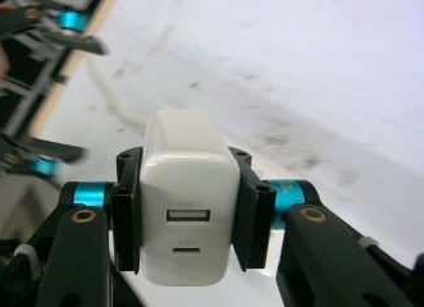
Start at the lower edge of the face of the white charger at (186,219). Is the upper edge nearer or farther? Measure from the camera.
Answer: Nearer
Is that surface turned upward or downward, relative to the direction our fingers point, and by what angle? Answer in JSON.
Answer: {"direction": "down", "degrees": 2}
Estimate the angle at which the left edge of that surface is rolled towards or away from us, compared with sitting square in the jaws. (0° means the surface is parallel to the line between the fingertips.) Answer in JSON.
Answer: {"direction": "none", "degrees": 0}
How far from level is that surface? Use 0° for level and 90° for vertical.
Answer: 53 degrees
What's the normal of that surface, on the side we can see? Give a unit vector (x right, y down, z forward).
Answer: (0.20, 0.34, -0.92)
